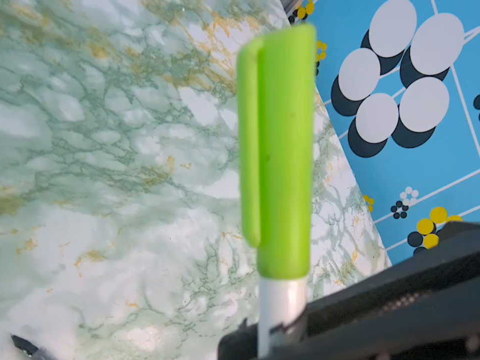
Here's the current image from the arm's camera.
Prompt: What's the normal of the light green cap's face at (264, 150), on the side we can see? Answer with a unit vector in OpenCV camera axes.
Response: (-0.35, 0.00, -0.94)

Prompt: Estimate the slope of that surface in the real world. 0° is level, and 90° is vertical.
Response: 70 deg

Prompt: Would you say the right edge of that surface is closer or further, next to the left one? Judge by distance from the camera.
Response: Closer

